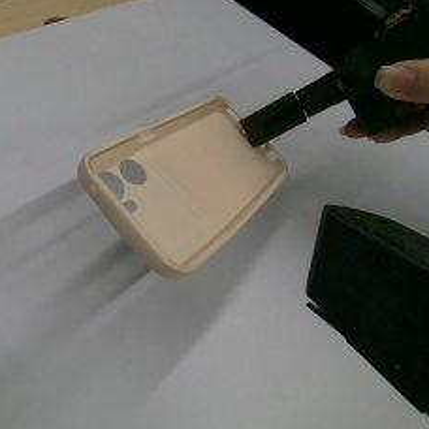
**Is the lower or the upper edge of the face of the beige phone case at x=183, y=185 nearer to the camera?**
lower

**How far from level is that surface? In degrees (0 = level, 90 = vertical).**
13 degrees

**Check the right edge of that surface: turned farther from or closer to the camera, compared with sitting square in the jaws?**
farther

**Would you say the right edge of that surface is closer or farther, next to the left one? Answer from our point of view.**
farther

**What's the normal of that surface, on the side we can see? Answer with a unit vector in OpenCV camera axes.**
(0.62, -0.51, -0.60)

